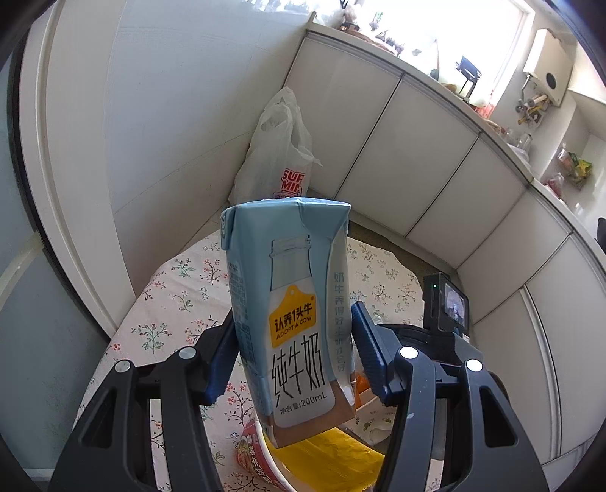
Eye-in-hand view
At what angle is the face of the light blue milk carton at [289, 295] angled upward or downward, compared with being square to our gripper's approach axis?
11° upward

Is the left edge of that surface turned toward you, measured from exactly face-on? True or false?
true

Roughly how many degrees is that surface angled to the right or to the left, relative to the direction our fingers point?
29° to the right

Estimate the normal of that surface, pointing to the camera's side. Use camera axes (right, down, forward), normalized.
x=0.50, y=0.06, z=-0.86

